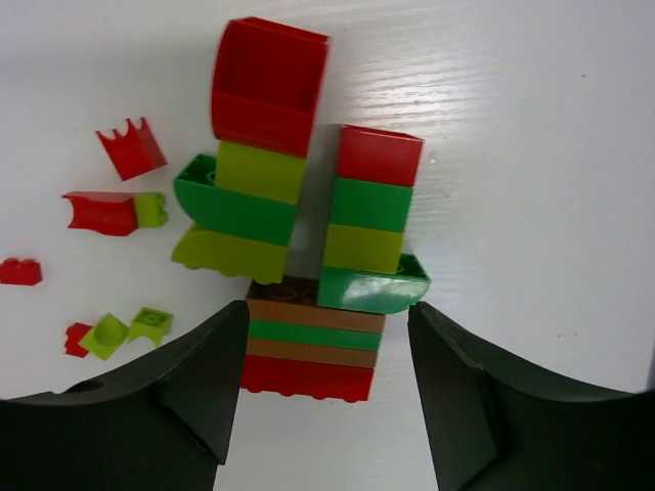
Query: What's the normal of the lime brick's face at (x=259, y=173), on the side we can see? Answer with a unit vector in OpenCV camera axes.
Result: x=-0.04, y=0.52, z=-0.85
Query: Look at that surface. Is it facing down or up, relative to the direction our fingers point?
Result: up
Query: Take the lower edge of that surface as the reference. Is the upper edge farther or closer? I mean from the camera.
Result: closer
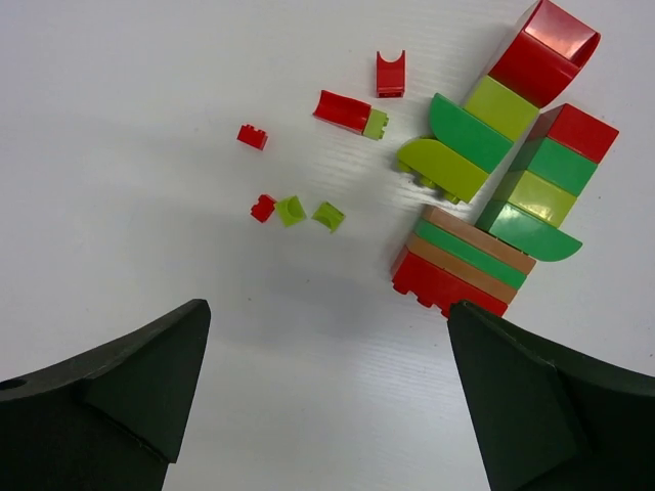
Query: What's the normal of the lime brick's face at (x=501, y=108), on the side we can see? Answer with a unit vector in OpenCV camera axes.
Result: x=-0.23, y=0.32, z=-0.92
